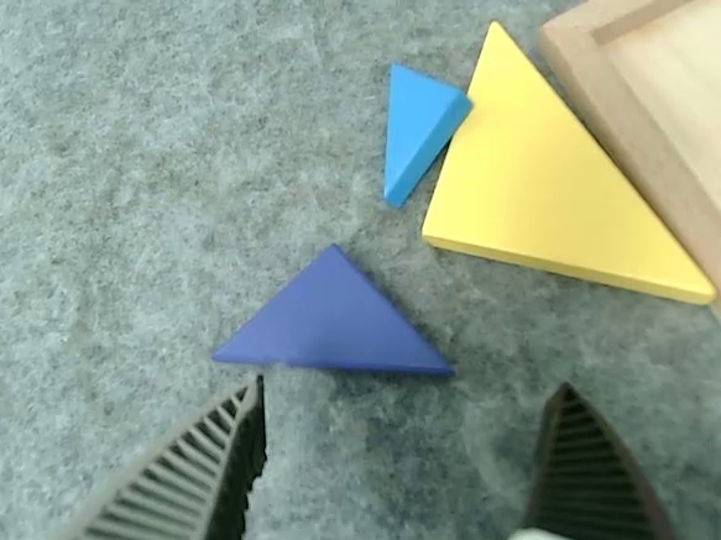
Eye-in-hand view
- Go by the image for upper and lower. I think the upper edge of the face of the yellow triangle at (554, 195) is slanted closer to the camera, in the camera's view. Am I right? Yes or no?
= No
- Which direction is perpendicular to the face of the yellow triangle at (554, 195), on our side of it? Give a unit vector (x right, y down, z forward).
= [-0.23, -0.30, -0.93]
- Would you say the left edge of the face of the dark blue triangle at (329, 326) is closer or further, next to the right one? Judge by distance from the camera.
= Further
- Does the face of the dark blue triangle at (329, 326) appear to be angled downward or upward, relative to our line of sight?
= Upward
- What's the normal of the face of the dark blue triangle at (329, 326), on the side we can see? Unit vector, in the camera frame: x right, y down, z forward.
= [-0.26, -0.27, -0.93]
